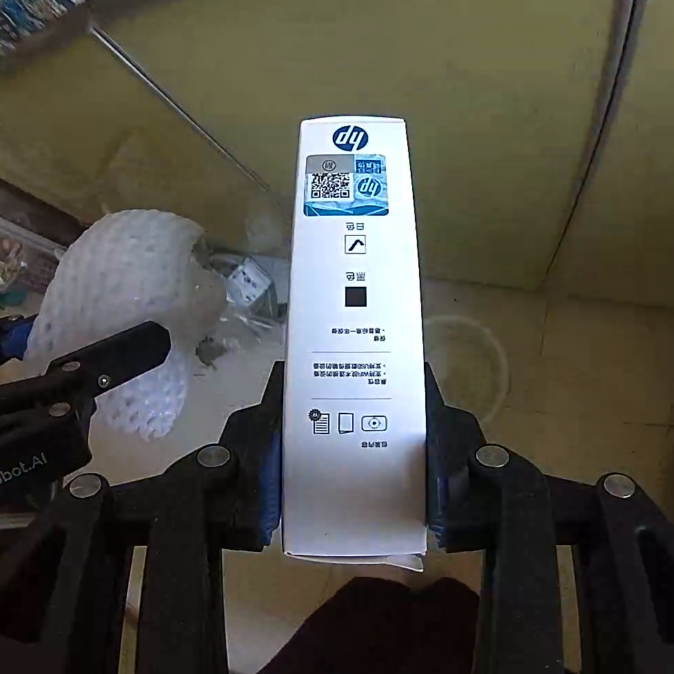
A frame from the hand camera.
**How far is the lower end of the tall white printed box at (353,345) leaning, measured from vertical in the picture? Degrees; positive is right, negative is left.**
0

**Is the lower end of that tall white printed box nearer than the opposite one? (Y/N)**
Y

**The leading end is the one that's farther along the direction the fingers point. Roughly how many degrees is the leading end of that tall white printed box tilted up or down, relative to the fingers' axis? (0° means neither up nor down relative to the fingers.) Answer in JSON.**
{"direction": "up", "degrees": 53}

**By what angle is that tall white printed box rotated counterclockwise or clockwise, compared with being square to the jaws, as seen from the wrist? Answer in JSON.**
{"direction": "none", "degrees": 0}

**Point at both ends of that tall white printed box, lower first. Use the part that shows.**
(354,572) and (350,115)

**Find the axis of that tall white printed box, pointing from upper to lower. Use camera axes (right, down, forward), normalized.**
[0.00, 0.97, -0.23]

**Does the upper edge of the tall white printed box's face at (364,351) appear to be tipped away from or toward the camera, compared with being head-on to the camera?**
away

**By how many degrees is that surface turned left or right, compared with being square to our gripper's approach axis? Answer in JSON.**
{"direction": "left", "degrees": 1}

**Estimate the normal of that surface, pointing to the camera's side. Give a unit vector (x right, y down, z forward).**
[-0.03, -0.23, -0.97]

